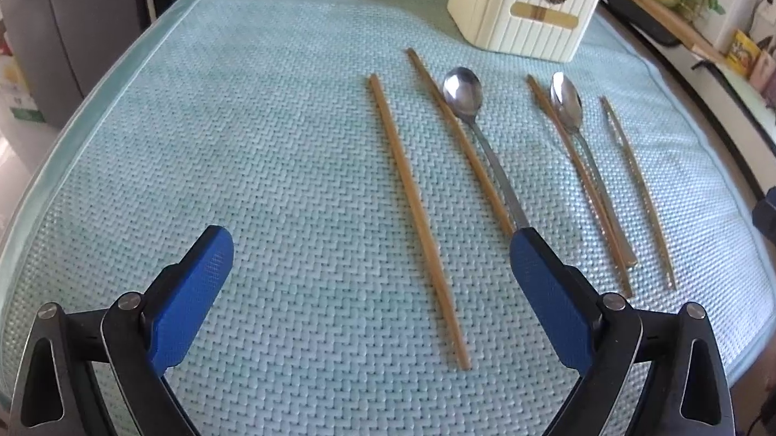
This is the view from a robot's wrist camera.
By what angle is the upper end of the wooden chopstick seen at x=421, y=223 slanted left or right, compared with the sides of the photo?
18° left.
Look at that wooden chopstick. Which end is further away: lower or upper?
Upper.
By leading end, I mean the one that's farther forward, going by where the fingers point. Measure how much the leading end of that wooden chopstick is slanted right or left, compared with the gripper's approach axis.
12° left.
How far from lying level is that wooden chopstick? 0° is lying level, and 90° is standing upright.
1°.
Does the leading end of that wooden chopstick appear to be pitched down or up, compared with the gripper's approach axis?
Up.
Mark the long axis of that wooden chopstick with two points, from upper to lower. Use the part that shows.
x=372, y=74 and x=467, y=370
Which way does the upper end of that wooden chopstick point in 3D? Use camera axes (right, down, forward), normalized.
(-0.22, -0.84, 0.49)
